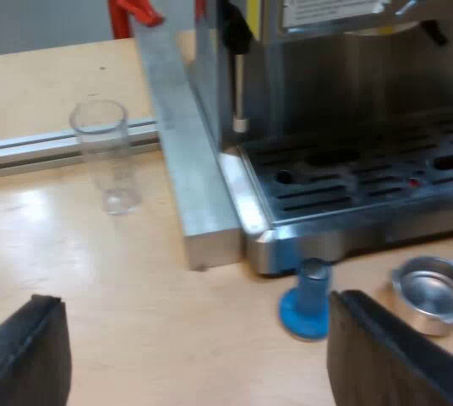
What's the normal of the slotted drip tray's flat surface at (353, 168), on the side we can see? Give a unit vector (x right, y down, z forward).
(0.00, -0.69, -0.72)

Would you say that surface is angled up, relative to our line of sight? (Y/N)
Y

